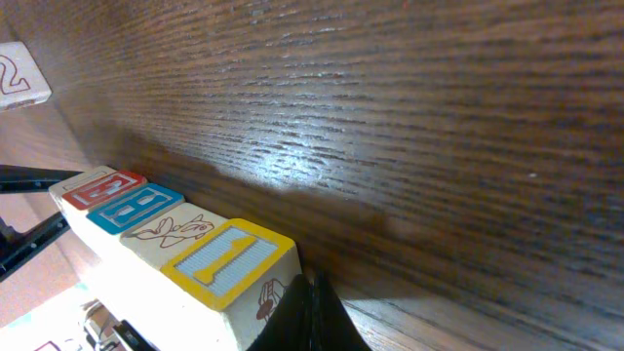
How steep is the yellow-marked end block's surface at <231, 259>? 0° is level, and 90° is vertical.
90°.
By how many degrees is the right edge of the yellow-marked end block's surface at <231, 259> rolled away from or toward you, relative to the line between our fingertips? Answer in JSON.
{"direction": "toward", "degrees": 8}
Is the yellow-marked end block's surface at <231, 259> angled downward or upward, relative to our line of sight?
Up.
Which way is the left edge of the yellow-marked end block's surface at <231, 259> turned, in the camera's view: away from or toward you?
Away.
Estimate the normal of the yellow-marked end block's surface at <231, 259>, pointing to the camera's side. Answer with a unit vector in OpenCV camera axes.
[-0.13, -0.87, -0.48]
